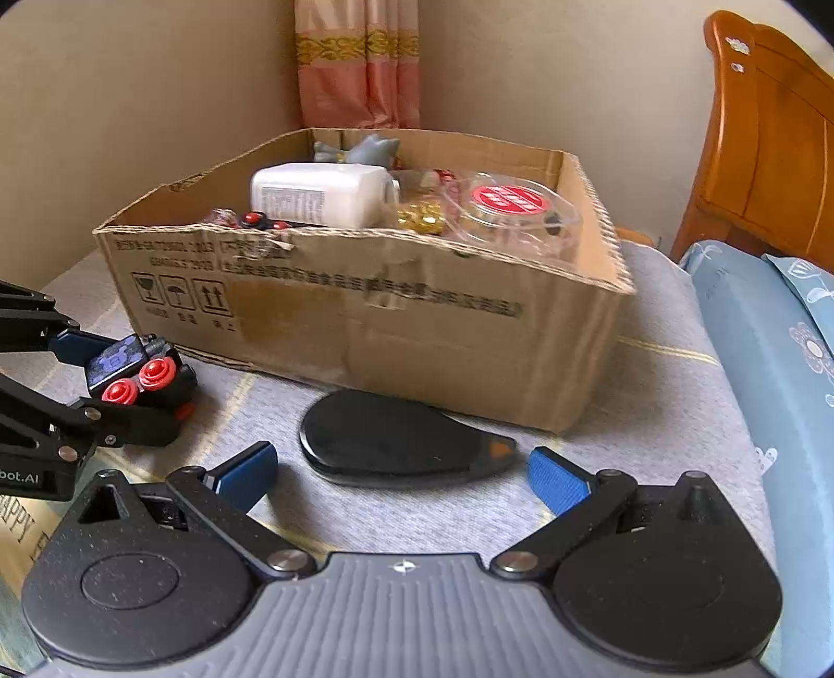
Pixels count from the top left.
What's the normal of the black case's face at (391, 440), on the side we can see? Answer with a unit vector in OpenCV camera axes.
(0.05, -0.73, -0.68)
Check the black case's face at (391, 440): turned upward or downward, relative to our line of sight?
upward
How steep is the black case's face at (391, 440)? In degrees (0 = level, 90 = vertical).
2°
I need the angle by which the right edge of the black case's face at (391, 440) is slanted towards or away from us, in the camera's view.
0°
